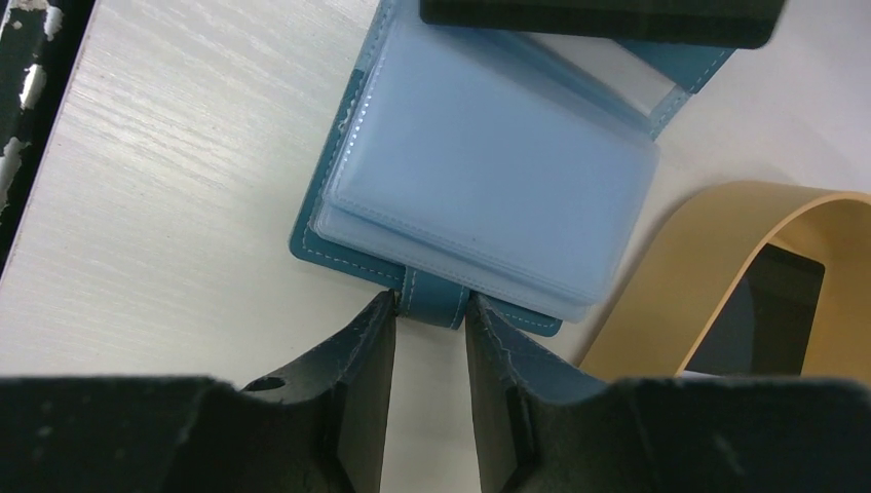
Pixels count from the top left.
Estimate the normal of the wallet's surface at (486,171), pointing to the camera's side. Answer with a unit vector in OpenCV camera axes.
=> [0.28, 0.16, -0.95]
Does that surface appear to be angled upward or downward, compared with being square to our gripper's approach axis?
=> up
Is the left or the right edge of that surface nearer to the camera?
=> left
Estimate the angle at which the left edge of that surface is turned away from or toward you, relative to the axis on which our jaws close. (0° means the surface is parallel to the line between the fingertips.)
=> toward by 16 degrees
